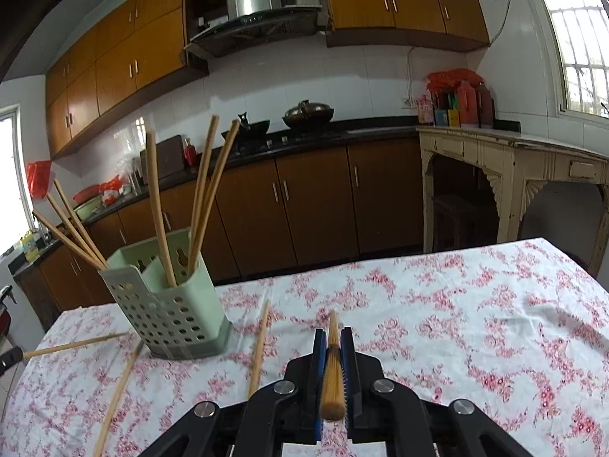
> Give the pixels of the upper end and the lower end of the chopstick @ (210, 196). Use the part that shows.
(238, 120) and (190, 276)
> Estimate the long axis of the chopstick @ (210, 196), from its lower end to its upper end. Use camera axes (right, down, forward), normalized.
x=0.38, y=-0.90, z=-0.23
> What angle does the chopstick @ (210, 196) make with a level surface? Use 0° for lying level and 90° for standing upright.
57 degrees
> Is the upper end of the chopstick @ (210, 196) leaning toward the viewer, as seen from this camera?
yes
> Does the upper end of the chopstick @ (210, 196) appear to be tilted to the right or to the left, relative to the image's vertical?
to the right
